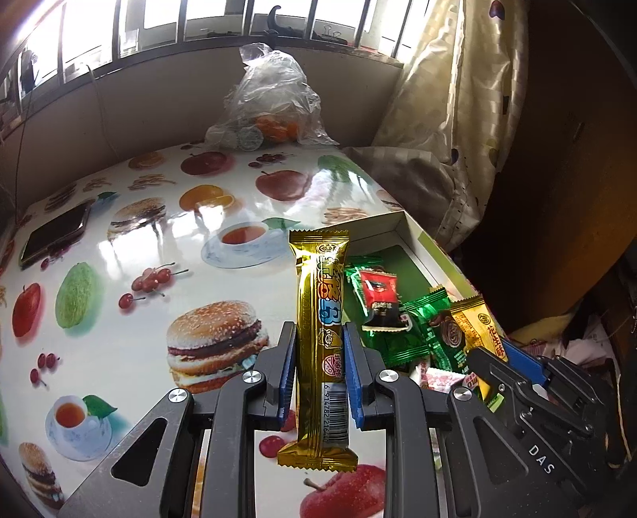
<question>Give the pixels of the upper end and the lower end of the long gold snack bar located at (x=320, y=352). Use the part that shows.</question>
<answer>(x=316, y=230) and (x=323, y=472)</answer>
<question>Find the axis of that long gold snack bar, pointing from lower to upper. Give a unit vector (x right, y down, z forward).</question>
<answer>[-0.03, -0.87, 0.48]</answer>
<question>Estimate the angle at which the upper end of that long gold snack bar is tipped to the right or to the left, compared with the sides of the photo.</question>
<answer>to the left by 2 degrees</answer>
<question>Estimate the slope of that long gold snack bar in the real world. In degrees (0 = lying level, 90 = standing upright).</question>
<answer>10 degrees</answer>
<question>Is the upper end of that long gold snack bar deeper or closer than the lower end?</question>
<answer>deeper</answer>
